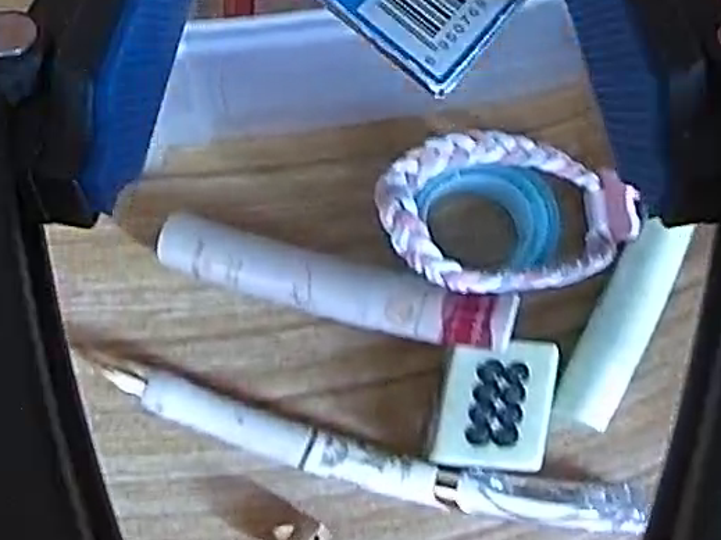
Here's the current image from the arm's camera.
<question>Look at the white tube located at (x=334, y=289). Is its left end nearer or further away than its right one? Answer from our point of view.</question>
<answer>further away</answer>
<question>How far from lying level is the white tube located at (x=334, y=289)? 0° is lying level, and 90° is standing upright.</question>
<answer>13°</answer>
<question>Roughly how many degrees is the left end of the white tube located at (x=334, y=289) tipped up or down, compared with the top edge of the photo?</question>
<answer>15° up</answer>
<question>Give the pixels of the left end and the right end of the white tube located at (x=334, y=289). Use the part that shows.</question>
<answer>(x=160, y=233) and (x=512, y=328)</answer>
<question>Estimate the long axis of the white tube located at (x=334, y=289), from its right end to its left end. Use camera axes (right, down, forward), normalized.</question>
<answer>x=-0.95, y=-0.26, z=0.18</answer>
